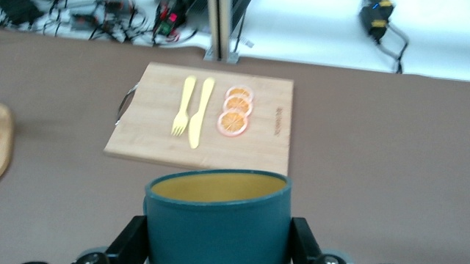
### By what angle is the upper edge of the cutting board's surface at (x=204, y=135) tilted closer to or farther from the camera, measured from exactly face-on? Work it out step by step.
Normal (right, down, forward): (0.01, -0.58, -0.81)
Result: 35° farther from the camera

